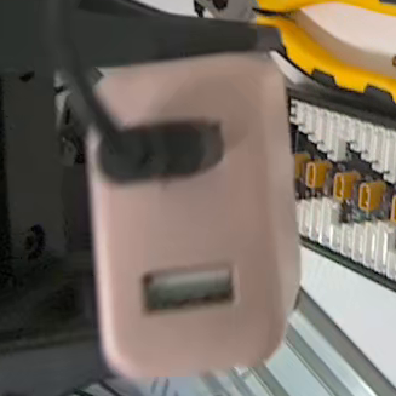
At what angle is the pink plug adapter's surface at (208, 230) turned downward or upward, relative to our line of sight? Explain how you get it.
Normal (right, down, forward): [-0.11, 0.15, -0.98]
Result: 11 degrees downward
